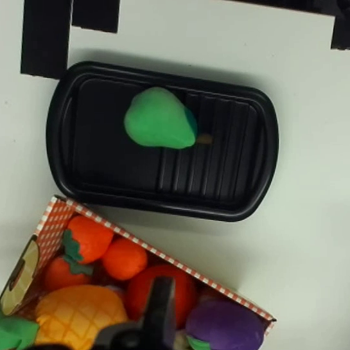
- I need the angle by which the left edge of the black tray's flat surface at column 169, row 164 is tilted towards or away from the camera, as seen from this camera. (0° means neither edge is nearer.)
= 2° away from the camera
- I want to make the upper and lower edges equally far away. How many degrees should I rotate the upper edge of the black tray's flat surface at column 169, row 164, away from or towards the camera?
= Turn it 7° away from the camera
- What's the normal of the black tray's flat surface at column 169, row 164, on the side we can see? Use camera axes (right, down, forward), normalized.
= (-0.02, 0.14, -0.99)
